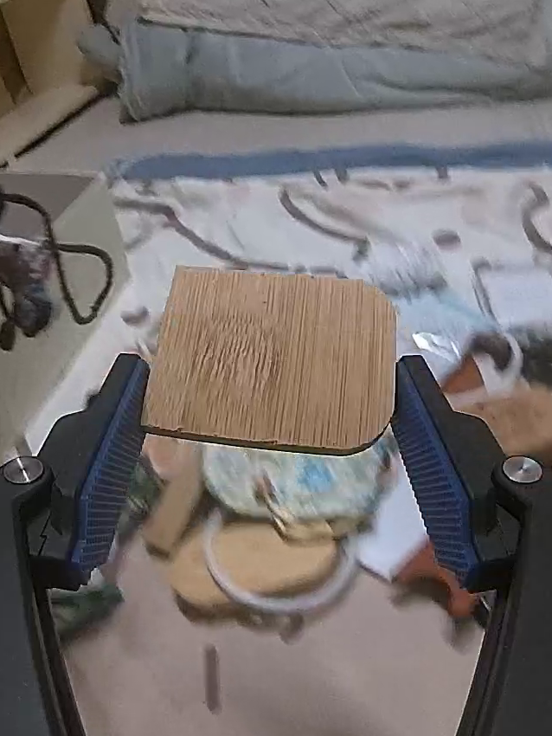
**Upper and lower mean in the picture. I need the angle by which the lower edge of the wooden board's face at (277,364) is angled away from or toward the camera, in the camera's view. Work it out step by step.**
Normal (right, down, forward): [-0.08, -0.34, -0.94]
Result: 20 degrees toward

